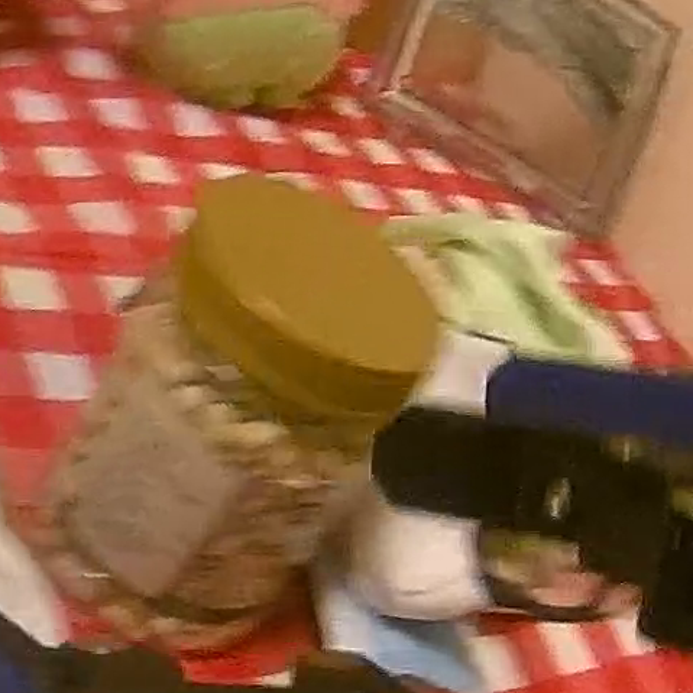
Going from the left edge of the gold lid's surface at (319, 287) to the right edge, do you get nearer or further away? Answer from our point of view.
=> Further away
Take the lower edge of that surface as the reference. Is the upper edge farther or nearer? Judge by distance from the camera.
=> Farther
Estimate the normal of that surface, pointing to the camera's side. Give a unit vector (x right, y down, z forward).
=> (0.49, -0.71, -0.50)
